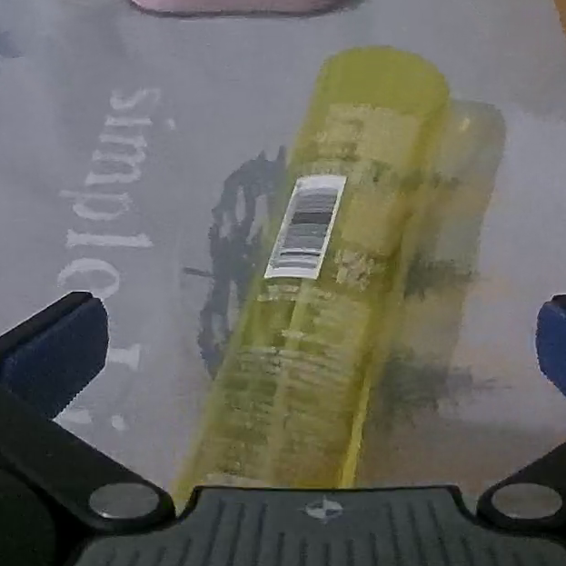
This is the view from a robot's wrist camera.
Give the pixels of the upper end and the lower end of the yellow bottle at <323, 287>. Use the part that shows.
<393, 48> and <251, 524>

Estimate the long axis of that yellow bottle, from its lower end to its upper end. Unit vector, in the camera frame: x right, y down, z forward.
(0.28, -0.83, 0.48)

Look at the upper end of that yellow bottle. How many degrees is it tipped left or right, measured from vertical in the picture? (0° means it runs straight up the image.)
17° right.

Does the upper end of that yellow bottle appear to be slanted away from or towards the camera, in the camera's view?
Away.

